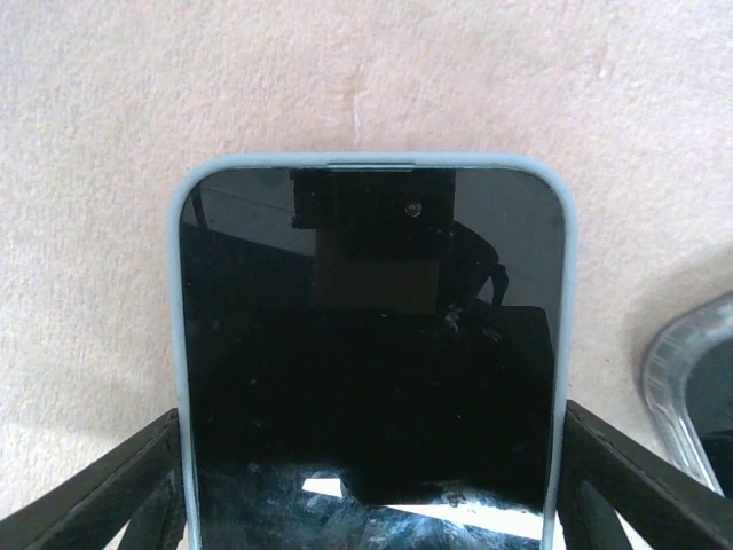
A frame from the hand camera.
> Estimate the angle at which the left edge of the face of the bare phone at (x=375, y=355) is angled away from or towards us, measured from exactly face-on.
1° towards.
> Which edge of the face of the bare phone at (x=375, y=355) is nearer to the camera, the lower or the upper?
Upper.
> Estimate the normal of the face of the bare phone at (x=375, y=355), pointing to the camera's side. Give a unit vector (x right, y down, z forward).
[-0.01, 0.13, -0.99]
